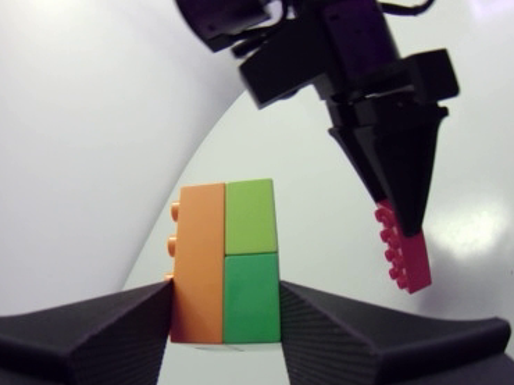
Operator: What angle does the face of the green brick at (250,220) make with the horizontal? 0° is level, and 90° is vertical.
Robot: 43°
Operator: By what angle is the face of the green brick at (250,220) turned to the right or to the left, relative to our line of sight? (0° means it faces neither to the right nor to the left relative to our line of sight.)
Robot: 4° to the left
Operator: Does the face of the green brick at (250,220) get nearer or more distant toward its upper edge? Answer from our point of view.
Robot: more distant
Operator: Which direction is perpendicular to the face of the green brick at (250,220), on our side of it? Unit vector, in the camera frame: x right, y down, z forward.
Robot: (-0.05, -0.43, -0.90)
